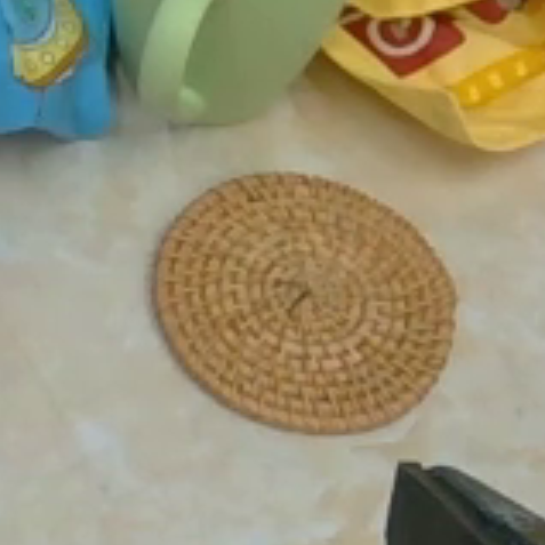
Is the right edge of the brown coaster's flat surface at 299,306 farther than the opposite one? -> yes
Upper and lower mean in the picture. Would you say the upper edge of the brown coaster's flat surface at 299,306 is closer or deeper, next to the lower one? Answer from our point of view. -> deeper
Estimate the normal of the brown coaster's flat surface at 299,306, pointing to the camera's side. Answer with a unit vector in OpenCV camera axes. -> (0.25, -0.55, -0.80)
